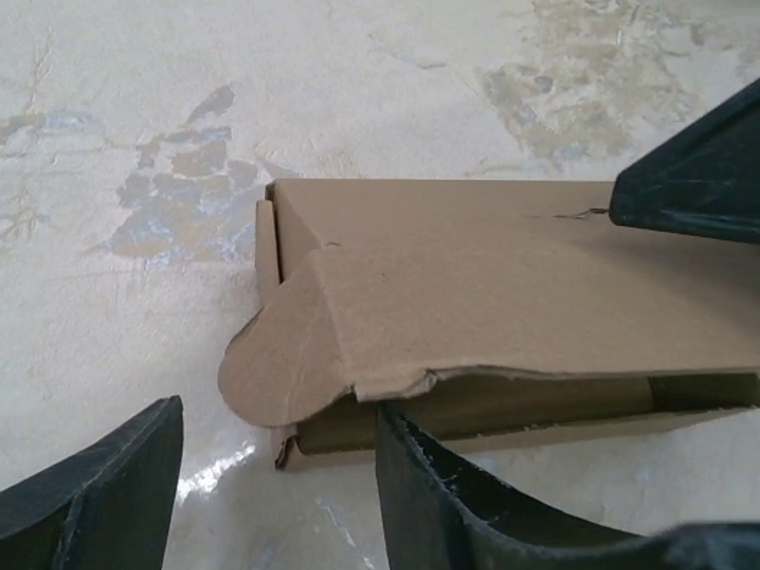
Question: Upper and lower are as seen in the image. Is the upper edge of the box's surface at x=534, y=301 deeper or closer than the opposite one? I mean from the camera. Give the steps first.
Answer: Normal (right, down, forward): x=0.13, y=-0.83, z=-0.53
Result: deeper

